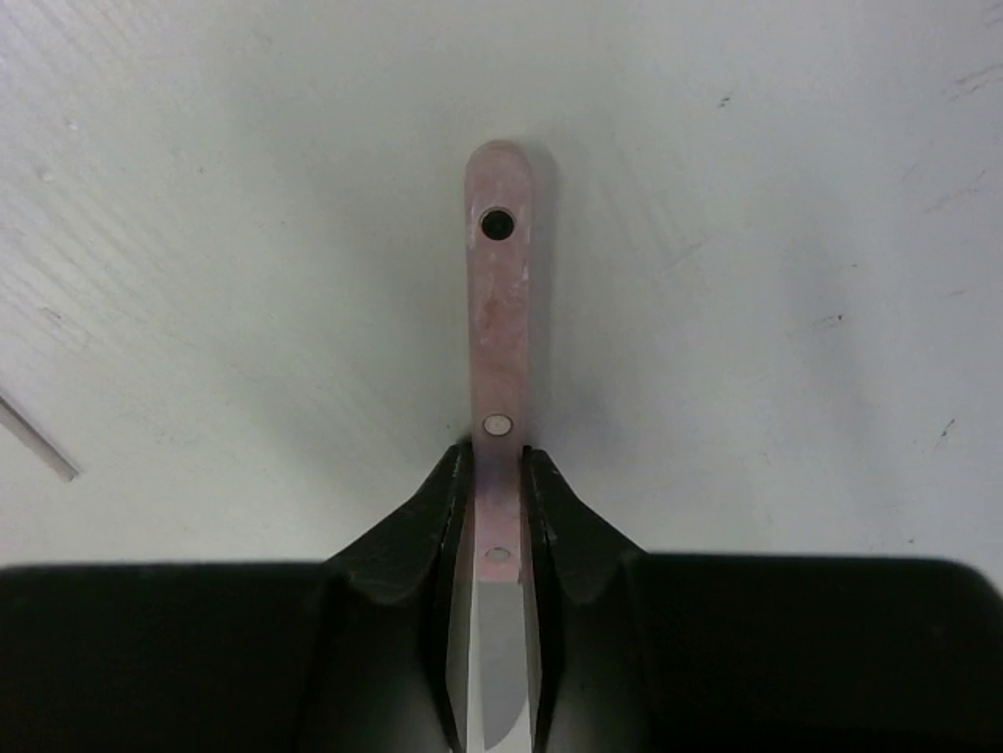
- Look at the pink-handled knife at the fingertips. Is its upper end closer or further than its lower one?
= Closer
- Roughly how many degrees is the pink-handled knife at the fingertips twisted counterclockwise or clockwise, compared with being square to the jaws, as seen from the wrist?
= 1 deg clockwise
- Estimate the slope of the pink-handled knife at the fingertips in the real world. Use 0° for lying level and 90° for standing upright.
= 2 deg
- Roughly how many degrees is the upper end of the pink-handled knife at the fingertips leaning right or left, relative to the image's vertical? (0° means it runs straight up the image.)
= 1 deg right
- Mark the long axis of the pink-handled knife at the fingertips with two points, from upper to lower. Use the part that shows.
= x=500, y=141 and x=496, y=581
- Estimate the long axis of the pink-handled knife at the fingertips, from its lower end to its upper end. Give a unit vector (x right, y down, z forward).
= [0.01, -0.81, -0.59]
